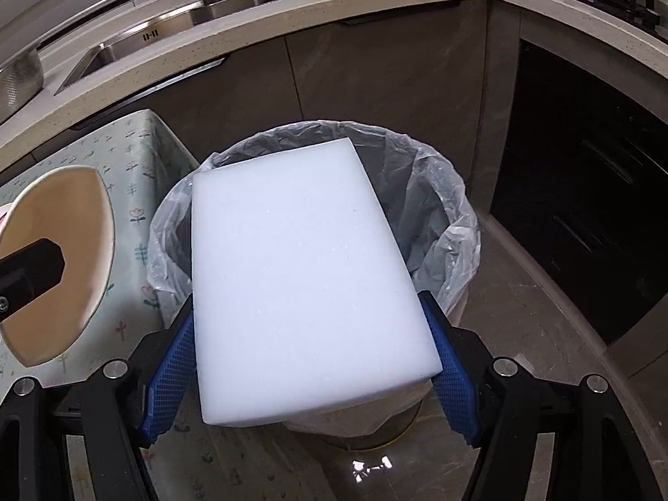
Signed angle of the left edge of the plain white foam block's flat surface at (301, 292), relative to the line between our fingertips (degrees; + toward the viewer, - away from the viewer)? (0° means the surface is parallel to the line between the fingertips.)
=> -6
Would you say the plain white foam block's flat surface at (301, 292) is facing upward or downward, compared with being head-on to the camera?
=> Upward.
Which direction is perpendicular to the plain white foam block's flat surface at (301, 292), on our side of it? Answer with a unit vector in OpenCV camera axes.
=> (-0.04, -0.53, -0.85)
